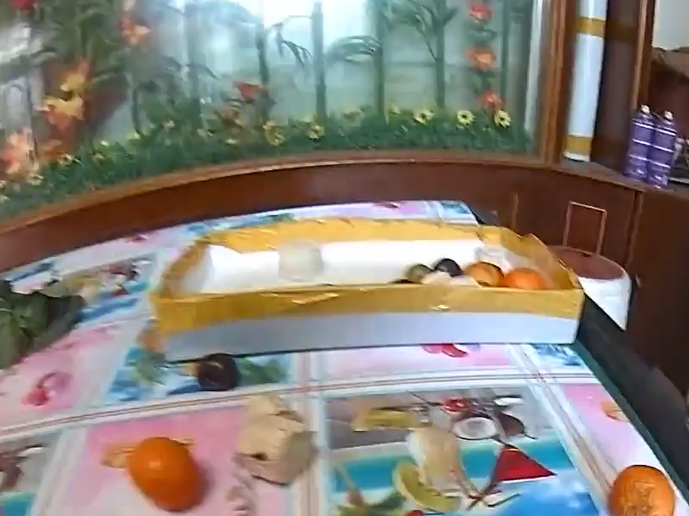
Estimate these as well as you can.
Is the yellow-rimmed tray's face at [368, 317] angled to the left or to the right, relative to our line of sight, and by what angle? 6 degrees right.
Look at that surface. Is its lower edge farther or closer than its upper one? Farther.
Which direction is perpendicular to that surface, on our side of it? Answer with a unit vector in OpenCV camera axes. [0.05, 0.42, -0.91]
